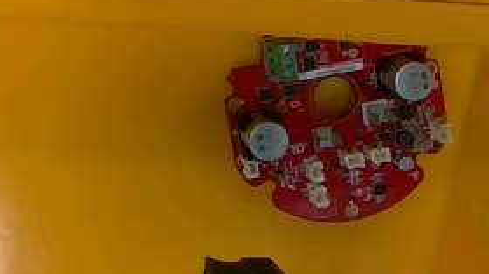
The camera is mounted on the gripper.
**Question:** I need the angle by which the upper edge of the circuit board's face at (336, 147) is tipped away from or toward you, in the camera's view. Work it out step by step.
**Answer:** Normal (right, down, forward): x=0.25, y=0.28, z=-0.93
Result: toward by 18°

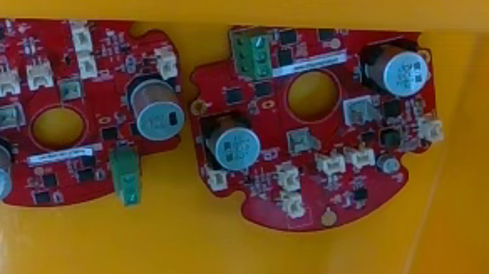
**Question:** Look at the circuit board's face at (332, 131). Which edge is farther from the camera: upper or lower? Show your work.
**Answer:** Normal (right, down, forward): x=0.29, y=0.31, z=-0.90
Result: lower

